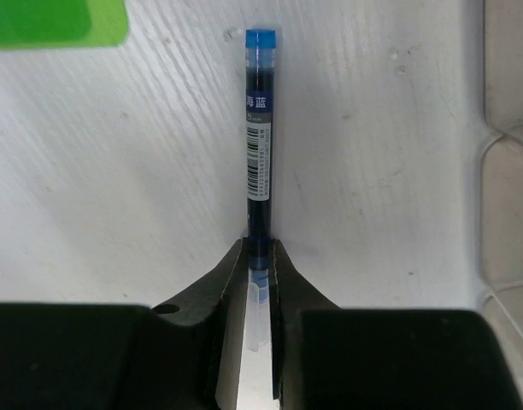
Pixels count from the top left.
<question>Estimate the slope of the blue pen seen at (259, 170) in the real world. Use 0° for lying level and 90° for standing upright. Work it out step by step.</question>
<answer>Ends: upper (261, 29); lower (258, 300)
Axis, lower to upper (right, down, forward): [0.01, -0.86, -0.51]
Up: [-0.06, 0.50, -0.86]
Result: 0 degrees</answer>
